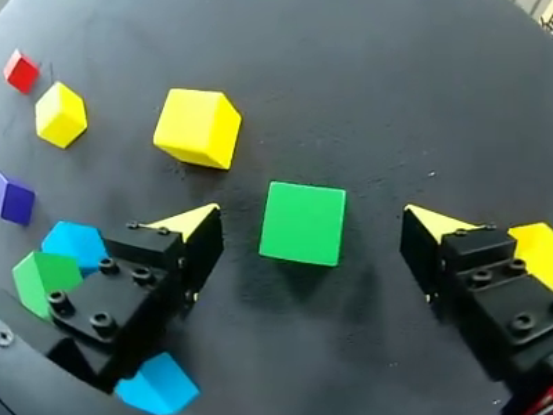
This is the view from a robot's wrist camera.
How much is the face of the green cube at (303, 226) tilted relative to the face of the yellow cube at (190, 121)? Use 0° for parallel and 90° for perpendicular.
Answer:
1 degree.
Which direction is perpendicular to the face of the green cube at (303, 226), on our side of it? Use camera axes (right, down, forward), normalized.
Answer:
[-0.19, -0.11, -0.98]
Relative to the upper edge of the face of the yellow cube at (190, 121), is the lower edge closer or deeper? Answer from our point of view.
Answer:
Closer.
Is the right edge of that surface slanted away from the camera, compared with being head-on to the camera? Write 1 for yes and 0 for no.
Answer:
0
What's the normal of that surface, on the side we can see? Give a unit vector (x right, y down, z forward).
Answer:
[-0.20, -0.12, -0.97]
